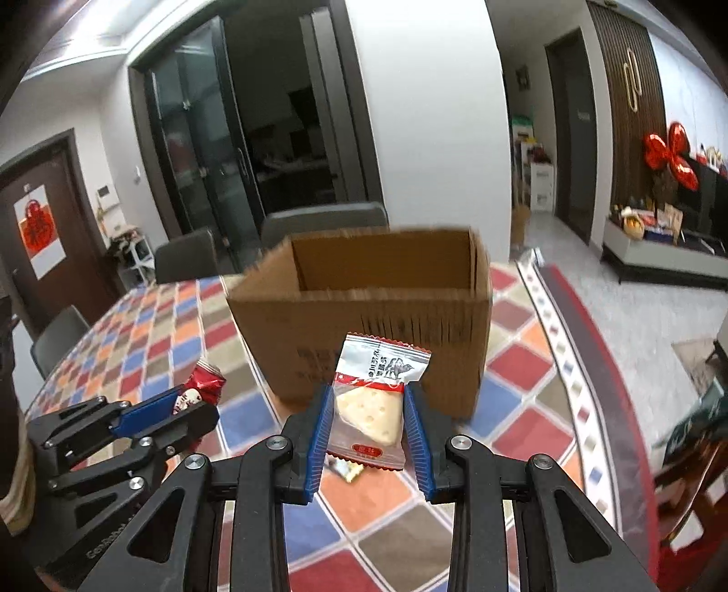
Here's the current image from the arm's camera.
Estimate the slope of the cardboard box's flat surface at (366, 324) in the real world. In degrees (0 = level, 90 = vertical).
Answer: 89°.
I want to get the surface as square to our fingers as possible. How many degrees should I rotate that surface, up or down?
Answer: Turn it up by 23°.
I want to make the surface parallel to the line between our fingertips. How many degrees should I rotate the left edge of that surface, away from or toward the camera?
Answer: Turn it toward the camera by 14°.
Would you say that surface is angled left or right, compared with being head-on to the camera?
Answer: Left.
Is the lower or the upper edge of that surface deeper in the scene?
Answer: Lower.
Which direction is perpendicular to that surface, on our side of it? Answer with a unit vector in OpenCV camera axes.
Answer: (-0.26, 0.55, -0.80)
